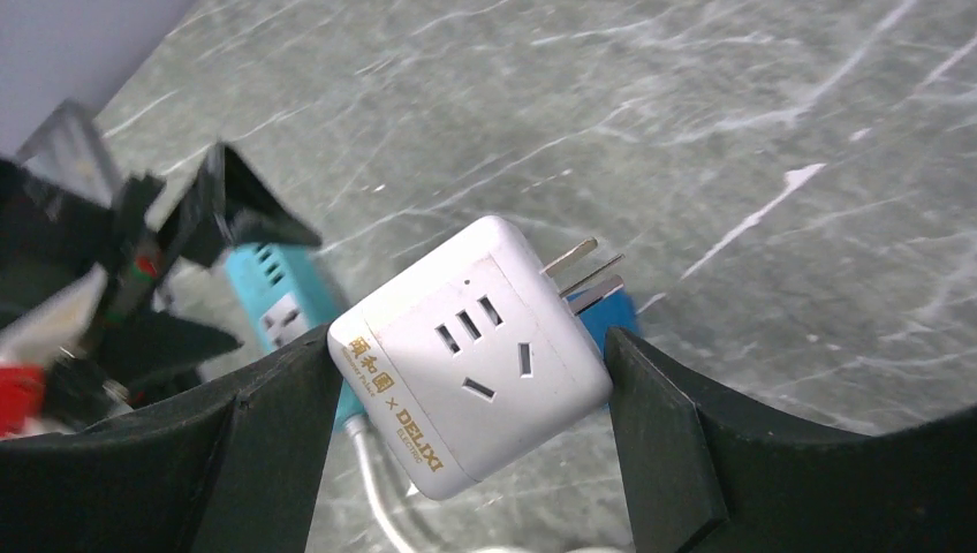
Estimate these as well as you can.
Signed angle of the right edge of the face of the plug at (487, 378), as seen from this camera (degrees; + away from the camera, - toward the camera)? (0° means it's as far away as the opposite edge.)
-6
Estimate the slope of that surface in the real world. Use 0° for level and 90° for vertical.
19 degrees.
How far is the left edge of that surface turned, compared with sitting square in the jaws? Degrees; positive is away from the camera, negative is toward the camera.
4
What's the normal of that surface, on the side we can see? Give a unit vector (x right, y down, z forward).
[-0.10, 0.05, -0.99]
